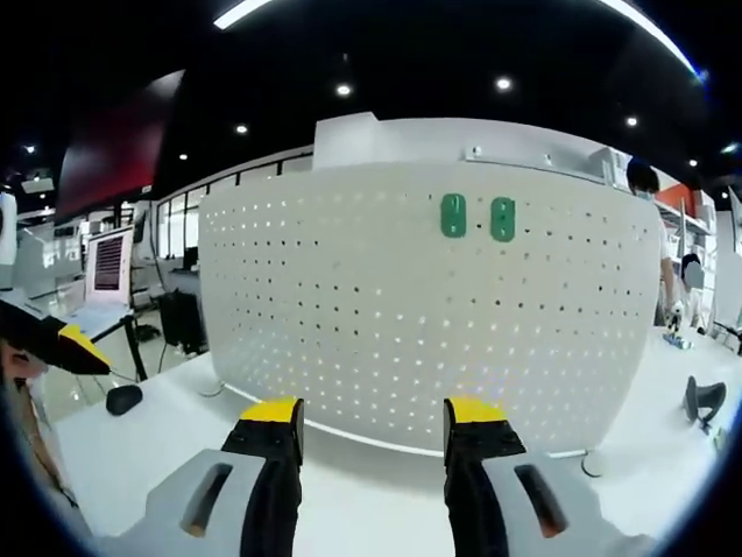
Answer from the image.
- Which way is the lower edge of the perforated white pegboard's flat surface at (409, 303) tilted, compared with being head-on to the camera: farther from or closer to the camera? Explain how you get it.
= Normal (right, down, forward): (-0.33, 0.14, -0.93)
Result: farther from the camera
